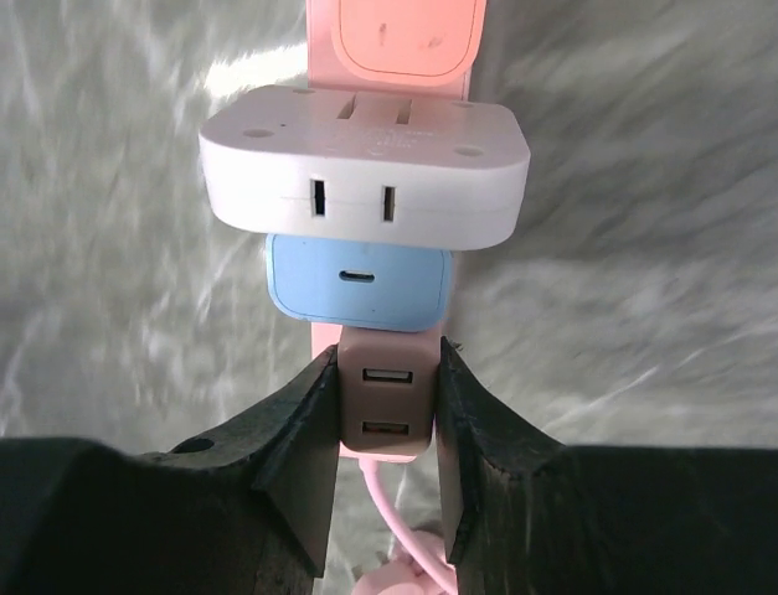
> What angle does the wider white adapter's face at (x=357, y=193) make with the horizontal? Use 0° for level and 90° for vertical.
12°
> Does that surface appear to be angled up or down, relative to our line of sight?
down
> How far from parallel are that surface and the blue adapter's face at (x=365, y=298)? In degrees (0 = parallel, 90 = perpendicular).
2°
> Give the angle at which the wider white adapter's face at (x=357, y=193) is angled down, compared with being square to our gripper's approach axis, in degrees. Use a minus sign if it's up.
-18
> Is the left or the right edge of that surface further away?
left
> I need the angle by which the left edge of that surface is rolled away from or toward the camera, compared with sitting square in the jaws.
away by 3°
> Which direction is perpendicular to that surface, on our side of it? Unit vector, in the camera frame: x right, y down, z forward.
(-0.09, 0.54, -0.84)
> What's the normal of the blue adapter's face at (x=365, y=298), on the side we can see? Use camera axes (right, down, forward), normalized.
(-0.07, 0.53, -0.85)
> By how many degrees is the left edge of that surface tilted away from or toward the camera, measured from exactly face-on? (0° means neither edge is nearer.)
away by 7°
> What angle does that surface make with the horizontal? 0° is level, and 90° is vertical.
13°
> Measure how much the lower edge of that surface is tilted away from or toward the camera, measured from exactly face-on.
away by 32°
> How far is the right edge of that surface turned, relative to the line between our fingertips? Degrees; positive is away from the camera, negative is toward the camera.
-1
